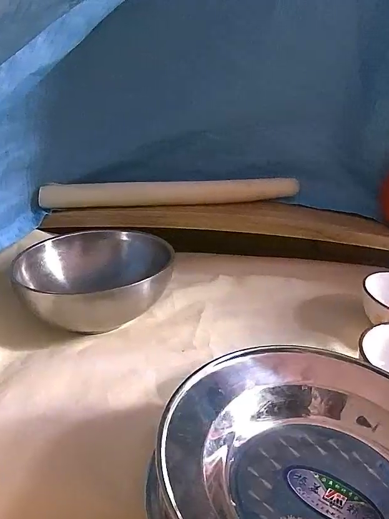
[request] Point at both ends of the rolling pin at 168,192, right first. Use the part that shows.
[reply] 298,193 and 38,204
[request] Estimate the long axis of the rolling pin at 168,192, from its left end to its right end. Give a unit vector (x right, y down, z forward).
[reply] x=0.99, y=-0.04, z=0.15
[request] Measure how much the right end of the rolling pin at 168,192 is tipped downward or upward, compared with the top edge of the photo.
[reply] Upward by 2°.
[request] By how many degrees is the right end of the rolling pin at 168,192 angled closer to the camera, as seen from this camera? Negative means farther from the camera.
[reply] -6
